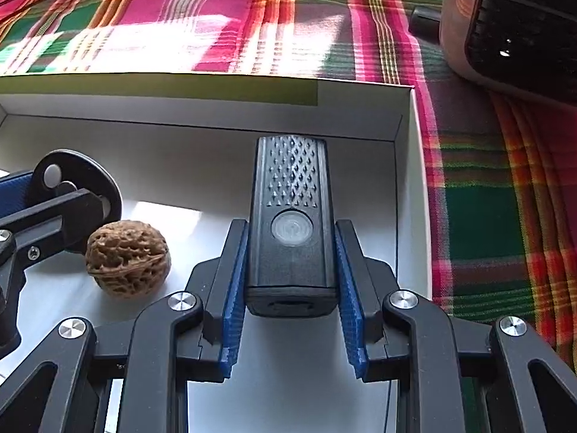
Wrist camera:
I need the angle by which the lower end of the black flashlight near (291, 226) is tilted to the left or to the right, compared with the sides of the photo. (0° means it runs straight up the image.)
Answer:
1° left
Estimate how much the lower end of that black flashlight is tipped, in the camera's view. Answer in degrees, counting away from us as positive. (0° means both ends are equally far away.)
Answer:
-28
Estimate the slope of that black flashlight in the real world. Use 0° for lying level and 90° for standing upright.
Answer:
3°
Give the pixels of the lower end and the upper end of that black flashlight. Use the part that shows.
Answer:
(289, 317) and (293, 135)
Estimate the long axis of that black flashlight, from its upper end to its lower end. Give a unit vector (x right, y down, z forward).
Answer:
(-0.02, 0.88, -0.47)
